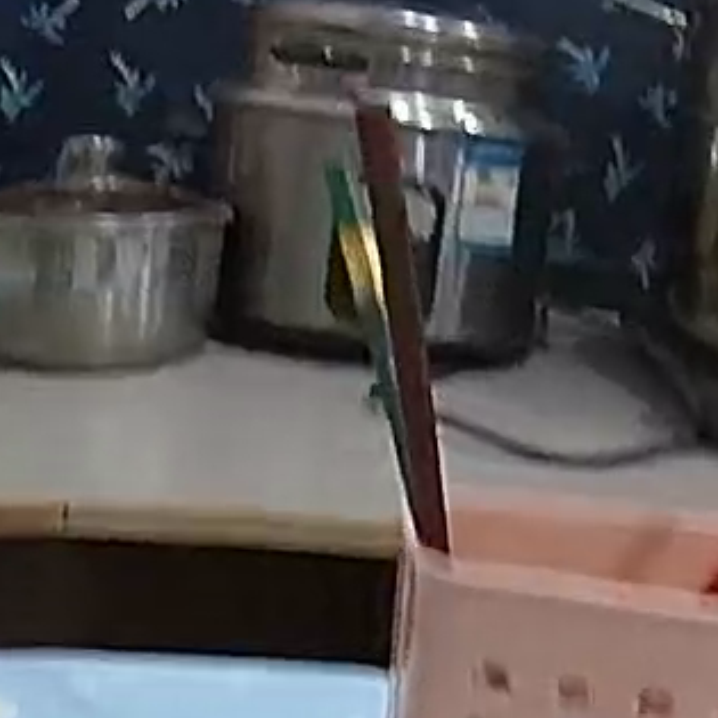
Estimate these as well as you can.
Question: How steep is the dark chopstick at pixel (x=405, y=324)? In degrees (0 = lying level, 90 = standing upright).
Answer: 78 deg.

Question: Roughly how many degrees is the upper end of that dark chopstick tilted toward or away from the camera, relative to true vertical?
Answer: Toward by 6 deg.

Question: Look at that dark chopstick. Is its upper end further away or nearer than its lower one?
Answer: Nearer.

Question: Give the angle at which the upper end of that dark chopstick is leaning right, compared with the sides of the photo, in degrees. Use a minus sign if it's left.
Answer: -7

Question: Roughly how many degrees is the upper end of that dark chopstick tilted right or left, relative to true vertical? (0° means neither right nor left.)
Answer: Left by 11 deg.

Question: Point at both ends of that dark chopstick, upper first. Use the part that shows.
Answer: (x=373, y=97) and (x=433, y=553)

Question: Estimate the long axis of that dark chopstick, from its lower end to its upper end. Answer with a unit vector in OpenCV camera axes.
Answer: [-0.12, -0.94, -0.31]

